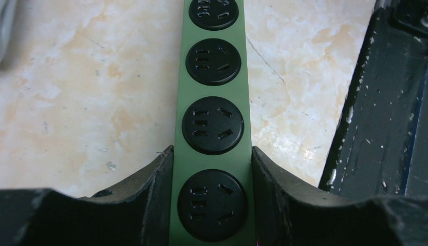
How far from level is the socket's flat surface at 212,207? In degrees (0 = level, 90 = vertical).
6°
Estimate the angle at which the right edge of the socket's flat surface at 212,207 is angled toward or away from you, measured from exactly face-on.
1° away from me
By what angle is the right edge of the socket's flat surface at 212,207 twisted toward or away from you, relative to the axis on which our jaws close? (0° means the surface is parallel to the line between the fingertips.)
1° away from me
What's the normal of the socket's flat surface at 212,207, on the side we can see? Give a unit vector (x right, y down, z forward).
(0.02, -0.34, -0.94)
